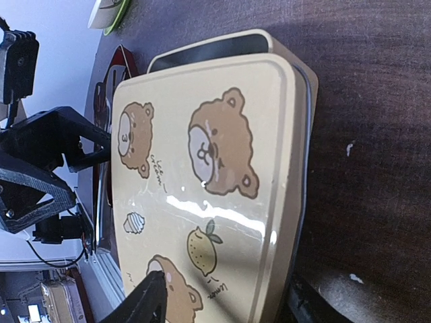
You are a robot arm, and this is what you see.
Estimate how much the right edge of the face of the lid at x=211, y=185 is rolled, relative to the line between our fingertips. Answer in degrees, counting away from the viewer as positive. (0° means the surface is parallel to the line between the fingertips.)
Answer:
-39
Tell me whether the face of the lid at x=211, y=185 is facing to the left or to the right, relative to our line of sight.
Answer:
Left
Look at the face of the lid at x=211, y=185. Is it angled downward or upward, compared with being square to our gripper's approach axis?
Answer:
Up
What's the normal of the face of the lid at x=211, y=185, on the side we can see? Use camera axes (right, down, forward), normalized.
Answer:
[-0.65, 0.03, -0.76]
